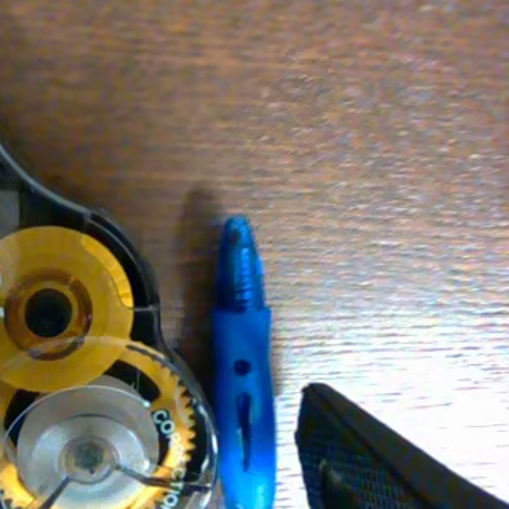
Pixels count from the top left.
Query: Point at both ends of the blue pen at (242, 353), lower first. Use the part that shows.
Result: (248, 507) and (236, 216)
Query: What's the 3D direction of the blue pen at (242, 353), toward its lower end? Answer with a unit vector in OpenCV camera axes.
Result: [0.03, 0.98, 0.21]
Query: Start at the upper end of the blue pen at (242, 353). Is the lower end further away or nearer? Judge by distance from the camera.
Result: further away
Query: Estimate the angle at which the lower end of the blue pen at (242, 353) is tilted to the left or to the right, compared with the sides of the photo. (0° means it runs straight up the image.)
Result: right by 2°
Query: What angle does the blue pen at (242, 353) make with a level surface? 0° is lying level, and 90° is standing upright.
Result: 0°
